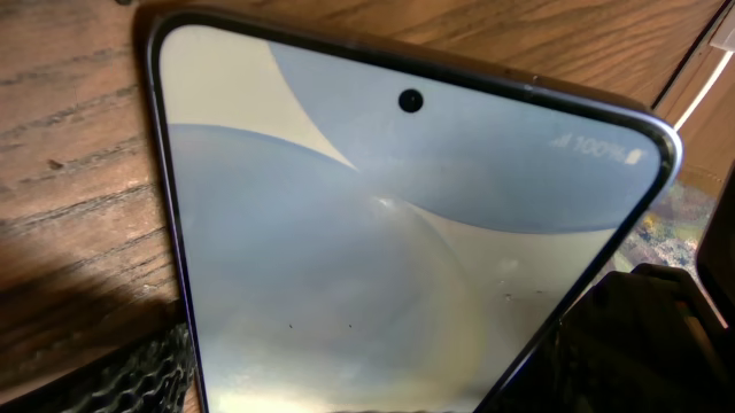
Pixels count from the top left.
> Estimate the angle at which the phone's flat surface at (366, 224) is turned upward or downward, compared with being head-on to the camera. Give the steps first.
Normal (right, down, forward): (-0.06, 0.57, -0.82)
Result: downward by 38 degrees
